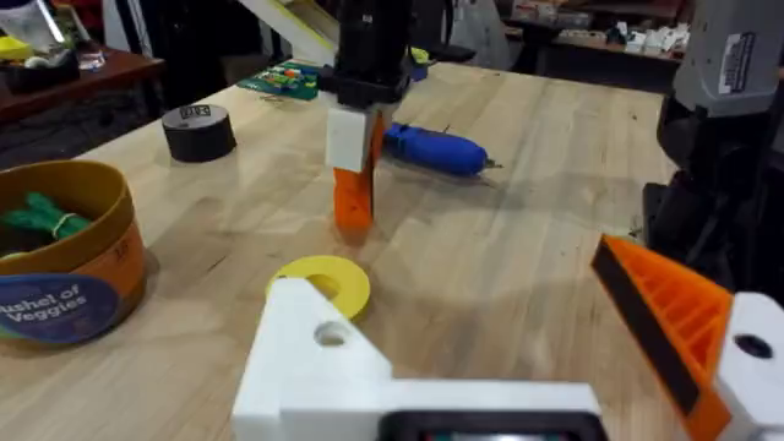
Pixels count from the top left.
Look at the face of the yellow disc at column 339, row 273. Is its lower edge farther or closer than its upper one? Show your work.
Normal (right, down, forward): [0.01, -0.80, -0.60]
Result: closer
